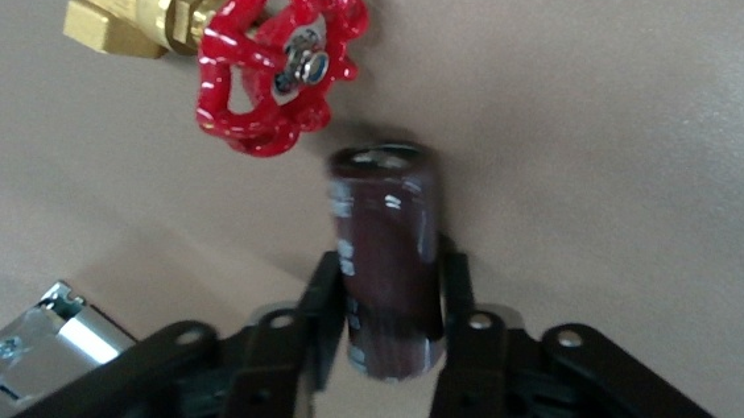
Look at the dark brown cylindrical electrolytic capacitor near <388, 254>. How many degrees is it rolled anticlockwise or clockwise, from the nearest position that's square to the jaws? anticlockwise by 2 deg
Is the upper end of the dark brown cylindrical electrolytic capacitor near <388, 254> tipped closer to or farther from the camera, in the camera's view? closer
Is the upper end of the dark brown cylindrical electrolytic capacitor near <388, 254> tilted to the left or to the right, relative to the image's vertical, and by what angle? left by 5 deg
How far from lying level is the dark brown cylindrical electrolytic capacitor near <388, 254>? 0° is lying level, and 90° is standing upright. 3 deg
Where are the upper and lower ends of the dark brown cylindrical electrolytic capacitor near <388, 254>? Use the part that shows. <379, 143> and <399, 379>
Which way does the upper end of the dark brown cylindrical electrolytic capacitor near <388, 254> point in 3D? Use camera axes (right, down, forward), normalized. (-0.09, -0.92, -0.37)
